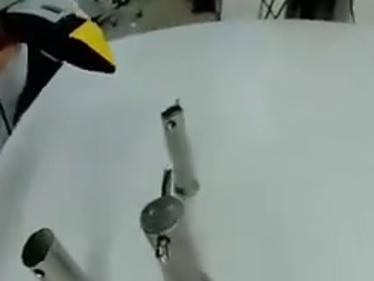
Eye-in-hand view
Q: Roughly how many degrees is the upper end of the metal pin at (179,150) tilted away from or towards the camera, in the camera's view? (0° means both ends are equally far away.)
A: Towards by 39°
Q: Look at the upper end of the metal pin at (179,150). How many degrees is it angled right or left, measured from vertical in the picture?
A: Left by 11°
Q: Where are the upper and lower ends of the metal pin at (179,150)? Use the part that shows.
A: (170,104) and (189,197)
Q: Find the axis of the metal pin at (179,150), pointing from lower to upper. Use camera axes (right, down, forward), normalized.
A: [-0.16, -0.79, -0.60]
